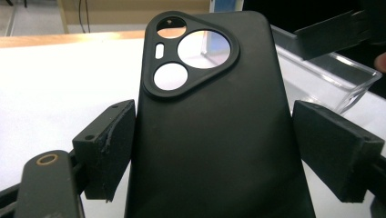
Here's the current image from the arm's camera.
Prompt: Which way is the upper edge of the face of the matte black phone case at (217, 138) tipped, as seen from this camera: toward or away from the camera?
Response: away

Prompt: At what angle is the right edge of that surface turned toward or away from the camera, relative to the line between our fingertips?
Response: 4° toward

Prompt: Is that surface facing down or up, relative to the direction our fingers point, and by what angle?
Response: 39° up

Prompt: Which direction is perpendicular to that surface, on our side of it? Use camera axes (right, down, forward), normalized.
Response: [-0.07, -0.36, -0.93]

